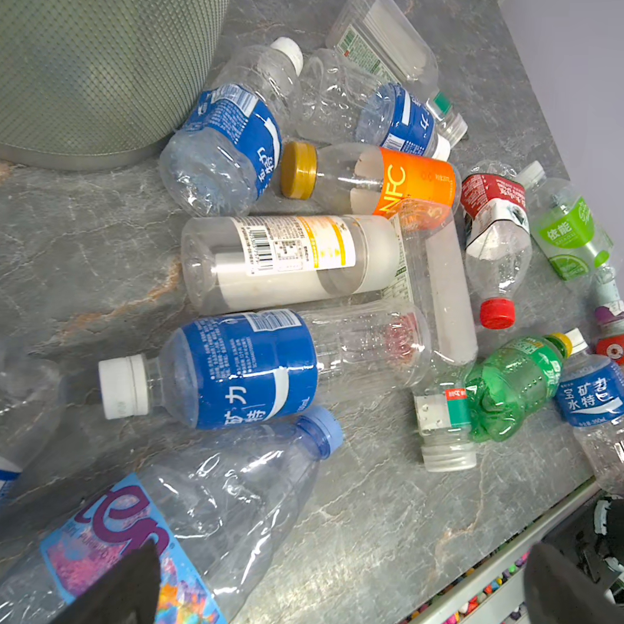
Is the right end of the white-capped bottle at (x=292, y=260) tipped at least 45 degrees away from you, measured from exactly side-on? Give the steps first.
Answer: Ends: right (x=398, y=251); left (x=182, y=270)
Axis, left to right (right, down, forward): (0.87, -0.13, 0.48)
Result: No.
